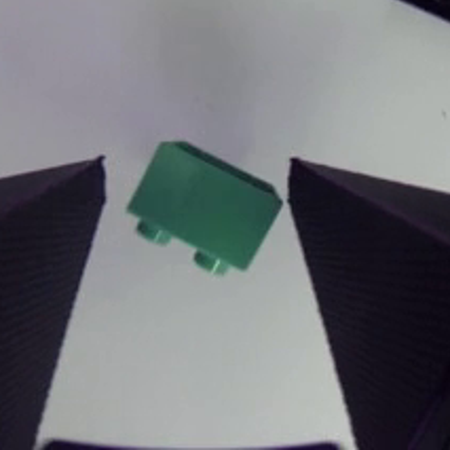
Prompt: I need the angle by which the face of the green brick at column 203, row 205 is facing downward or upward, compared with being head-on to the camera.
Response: 14 degrees down

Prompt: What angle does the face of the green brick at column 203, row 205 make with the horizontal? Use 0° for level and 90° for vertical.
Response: 10 degrees

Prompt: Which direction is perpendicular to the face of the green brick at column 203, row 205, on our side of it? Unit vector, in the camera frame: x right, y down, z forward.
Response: [0.00, 0.28, -0.96]

